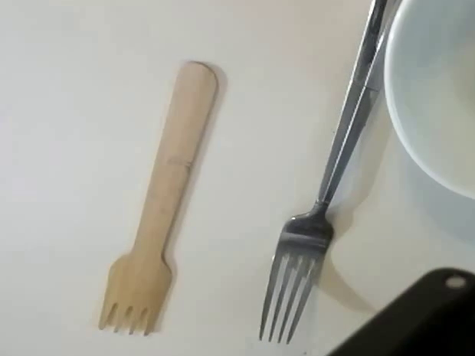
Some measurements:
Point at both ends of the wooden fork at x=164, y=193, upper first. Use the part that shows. x=200, y=63 and x=126, y=333
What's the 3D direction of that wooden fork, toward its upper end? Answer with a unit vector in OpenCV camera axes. (0.24, -0.83, -0.50)
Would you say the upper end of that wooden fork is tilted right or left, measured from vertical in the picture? right
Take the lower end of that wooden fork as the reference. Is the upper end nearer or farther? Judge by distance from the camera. nearer
